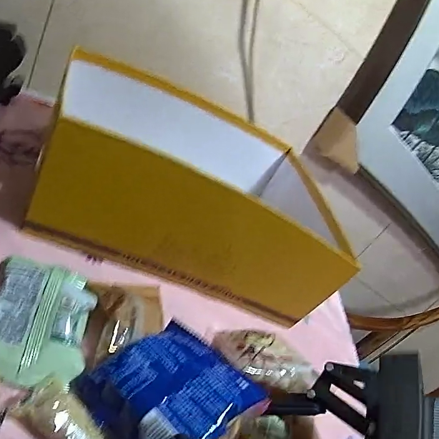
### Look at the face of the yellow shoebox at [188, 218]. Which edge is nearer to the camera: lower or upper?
the upper edge

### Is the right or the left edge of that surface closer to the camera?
the left edge

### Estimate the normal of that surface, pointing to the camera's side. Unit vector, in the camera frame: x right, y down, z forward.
(0.17, 0.64, -0.75)

